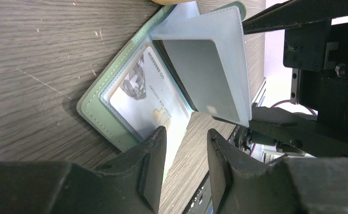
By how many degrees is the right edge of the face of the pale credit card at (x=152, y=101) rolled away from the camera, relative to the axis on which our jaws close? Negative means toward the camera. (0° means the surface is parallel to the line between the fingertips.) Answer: 61
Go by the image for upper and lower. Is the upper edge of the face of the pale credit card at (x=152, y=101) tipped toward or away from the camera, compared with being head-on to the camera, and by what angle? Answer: Toward the camera by 3 degrees.
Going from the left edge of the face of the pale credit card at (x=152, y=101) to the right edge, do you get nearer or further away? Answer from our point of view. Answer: Further away.
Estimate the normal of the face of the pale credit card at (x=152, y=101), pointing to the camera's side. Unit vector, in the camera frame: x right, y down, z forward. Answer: x=0.84, y=0.05, z=-0.55
